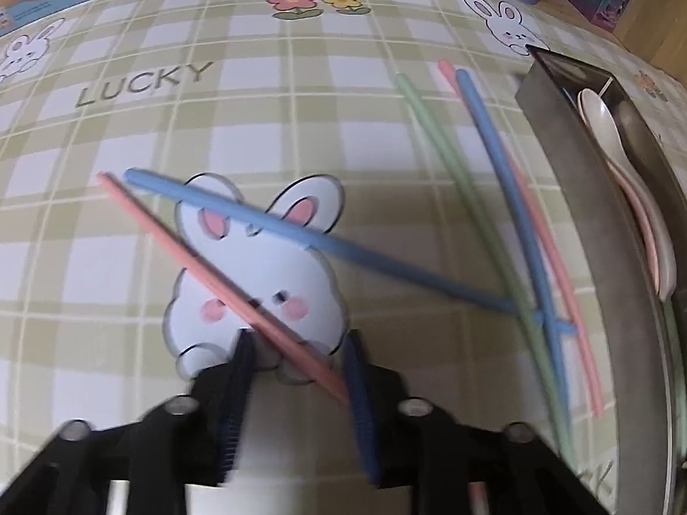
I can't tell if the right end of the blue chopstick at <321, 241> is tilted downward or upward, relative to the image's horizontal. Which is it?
Down
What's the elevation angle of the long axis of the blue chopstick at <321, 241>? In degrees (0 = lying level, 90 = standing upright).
2 deg
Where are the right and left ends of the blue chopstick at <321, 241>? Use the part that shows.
<516, 313> and <125, 172>
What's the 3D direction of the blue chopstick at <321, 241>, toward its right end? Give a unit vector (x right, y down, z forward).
[0.94, 0.34, 0.02]
